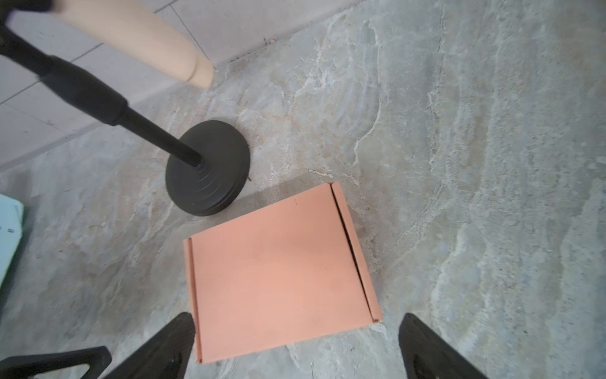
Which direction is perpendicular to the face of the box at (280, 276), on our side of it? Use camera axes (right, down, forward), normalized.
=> (-0.25, -0.30, -0.92)
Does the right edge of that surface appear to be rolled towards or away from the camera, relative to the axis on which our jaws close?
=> Towards the camera
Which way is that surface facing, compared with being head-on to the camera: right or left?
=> Left
